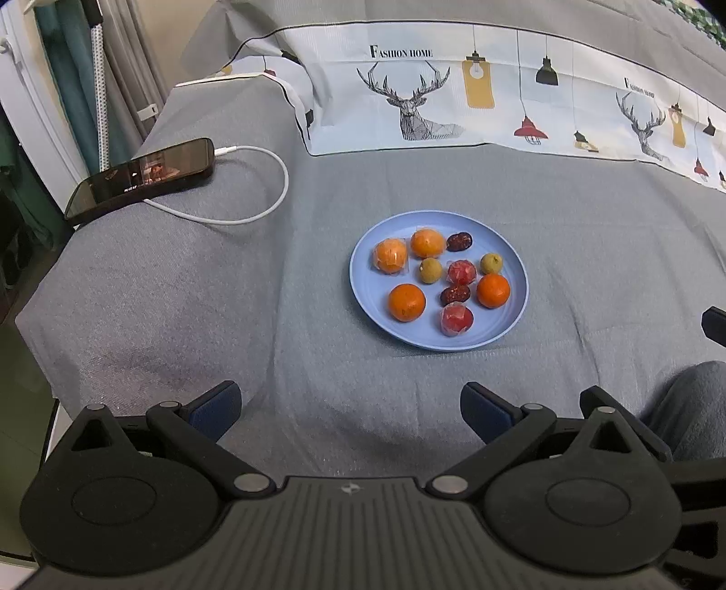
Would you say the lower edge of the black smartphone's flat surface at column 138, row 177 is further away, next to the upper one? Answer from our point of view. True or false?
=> false
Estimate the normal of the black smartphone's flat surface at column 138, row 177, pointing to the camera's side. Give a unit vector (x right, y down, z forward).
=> [0.07, -0.58, -0.81]
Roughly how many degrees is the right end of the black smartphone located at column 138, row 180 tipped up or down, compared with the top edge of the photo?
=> 20 degrees up
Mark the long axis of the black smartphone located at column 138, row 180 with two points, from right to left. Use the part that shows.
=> column 216, row 156 and column 63, row 211
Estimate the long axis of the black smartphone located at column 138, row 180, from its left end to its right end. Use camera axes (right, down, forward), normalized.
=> [0.93, -0.26, 0.28]
